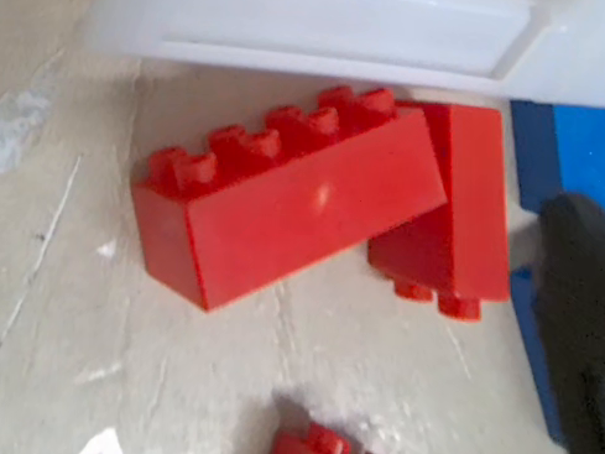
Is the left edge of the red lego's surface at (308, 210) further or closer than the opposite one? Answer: closer
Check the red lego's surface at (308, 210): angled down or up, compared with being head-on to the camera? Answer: down
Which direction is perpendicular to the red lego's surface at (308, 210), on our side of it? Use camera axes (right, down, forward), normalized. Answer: (0.52, 0.14, -0.85)
